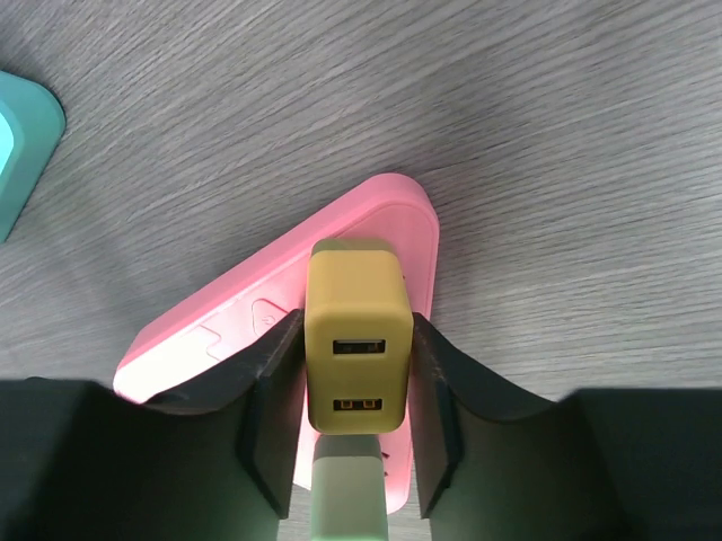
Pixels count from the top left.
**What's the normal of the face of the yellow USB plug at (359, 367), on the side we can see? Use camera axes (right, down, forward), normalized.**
(0.04, 0.44, -0.90)

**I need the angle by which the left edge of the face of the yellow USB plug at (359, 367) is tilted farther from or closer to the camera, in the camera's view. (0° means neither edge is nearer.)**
3° closer

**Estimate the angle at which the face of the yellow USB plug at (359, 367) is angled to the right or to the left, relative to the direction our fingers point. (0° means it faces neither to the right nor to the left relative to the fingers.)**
3° right

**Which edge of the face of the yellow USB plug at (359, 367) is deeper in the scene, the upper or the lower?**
Lower

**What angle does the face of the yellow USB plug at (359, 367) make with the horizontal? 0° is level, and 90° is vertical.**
26°

